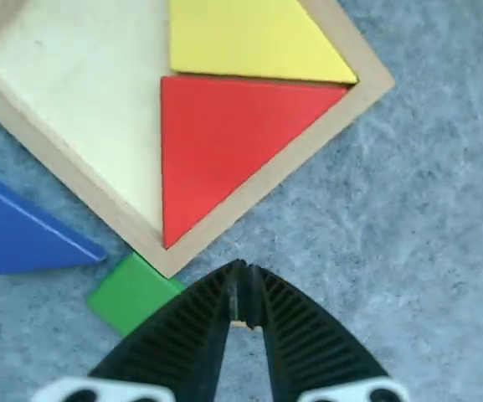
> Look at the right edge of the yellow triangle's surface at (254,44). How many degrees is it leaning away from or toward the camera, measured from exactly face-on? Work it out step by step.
Normal (right, down, forward): (-0.08, 0.25, -0.96)
Result: Toward by 3 deg.
